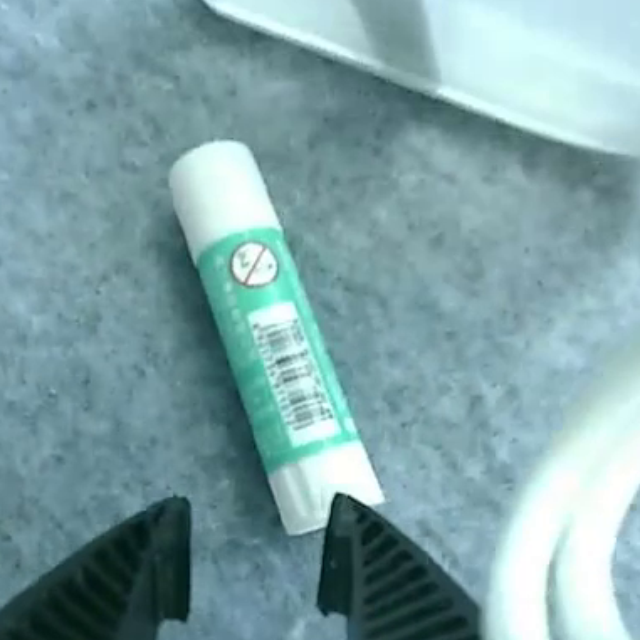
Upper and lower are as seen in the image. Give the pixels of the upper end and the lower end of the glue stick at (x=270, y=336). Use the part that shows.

(x=202, y=146) and (x=337, y=522)

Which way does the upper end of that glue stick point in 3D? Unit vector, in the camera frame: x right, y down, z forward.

x=-0.34, y=-0.90, z=0.26

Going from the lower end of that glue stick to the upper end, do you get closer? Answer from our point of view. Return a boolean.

false

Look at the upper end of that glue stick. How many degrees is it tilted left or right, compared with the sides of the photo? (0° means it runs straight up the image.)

left by 20 deg

